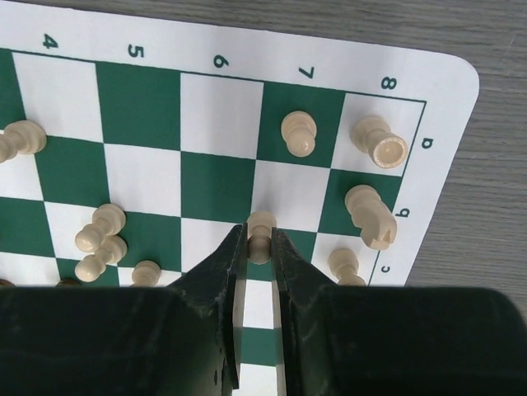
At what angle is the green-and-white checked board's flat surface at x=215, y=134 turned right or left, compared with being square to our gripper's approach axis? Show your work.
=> Normal (right, down, forward): [-0.02, 0.43, -0.90]
Fingers: [0.01, -0.77, 0.64]
Result: Left by 1 degree
